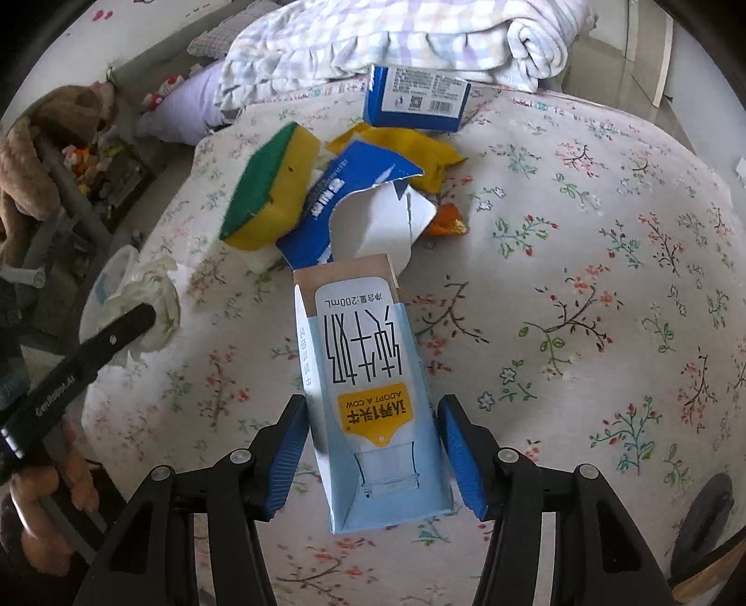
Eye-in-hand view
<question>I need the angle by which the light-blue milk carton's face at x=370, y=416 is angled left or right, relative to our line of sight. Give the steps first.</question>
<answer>Normal (right, down, forward): x=0.01, y=-0.41, z=-0.91
Result: 0°</answer>
